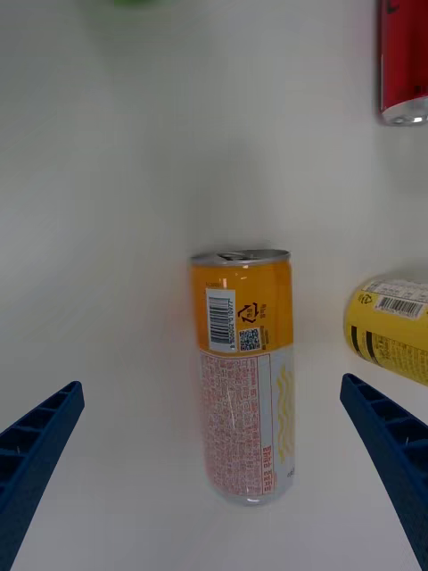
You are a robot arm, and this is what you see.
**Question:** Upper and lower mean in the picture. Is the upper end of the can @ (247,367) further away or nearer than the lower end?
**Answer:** Nearer.

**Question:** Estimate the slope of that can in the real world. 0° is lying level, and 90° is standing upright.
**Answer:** 1 degree.

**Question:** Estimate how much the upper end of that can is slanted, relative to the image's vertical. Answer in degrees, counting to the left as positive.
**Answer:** 0

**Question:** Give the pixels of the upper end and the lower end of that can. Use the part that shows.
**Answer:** (247,250) and (247,503)

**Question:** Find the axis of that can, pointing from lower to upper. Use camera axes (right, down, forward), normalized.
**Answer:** (-0.02, -0.98, -0.19)

